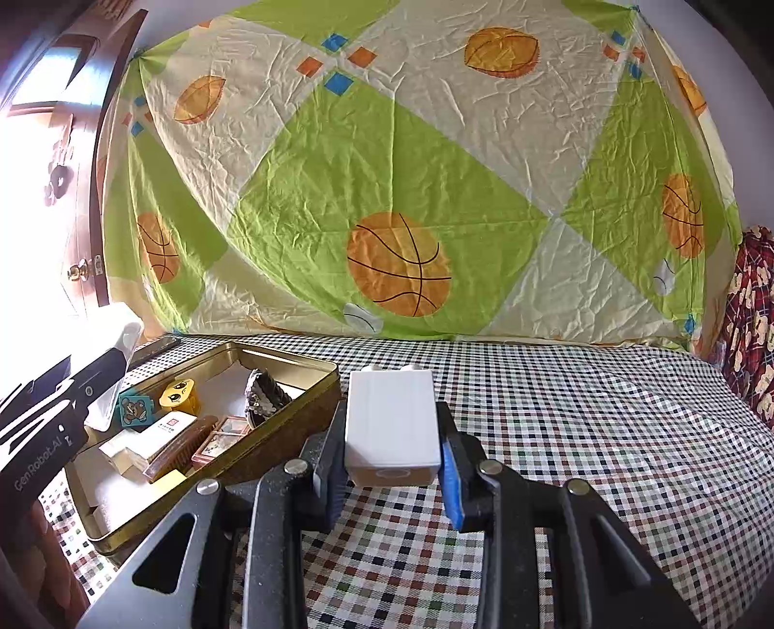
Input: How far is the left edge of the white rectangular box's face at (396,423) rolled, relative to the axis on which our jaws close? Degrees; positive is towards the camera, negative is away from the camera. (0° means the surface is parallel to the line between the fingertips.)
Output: 0
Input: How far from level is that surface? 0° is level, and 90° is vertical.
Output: 30°
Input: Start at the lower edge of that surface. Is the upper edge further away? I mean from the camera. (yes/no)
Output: yes
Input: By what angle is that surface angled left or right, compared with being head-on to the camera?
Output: 1° right
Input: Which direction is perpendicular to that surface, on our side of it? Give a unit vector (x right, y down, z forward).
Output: [0.00, -0.69, -0.72]
